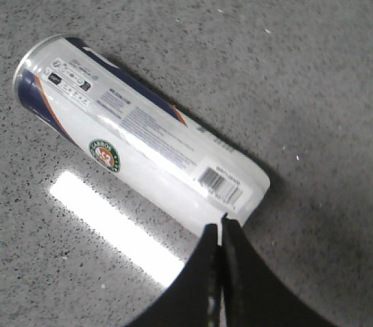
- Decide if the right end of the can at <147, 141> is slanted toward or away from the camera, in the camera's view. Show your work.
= Ends: right <250, 217>; left <26, 53>
Axis, left to right (right, down, forward): [0.80, 0.59, -0.15]
Result: Toward.
